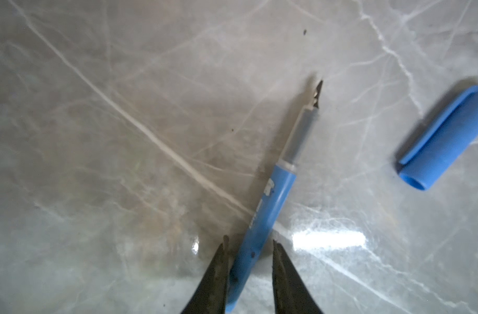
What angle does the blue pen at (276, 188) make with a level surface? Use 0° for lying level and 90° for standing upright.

5°

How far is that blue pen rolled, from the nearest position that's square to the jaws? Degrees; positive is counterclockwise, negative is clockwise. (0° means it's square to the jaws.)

-27

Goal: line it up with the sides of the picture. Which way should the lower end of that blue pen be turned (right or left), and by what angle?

turn it 23° right

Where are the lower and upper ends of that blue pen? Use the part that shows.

(224, 310) and (323, 80)

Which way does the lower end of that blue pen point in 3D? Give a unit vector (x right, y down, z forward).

[-0.41, 0.91, 0.06]

